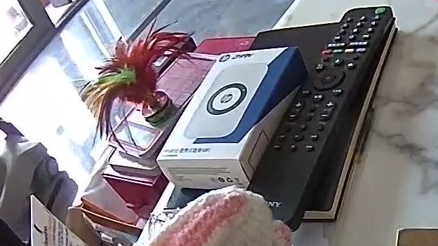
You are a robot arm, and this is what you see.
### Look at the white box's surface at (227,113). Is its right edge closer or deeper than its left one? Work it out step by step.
Normal (right, down, forward): x=-0.43, y=-0.70, z=-0.57
Result: closer

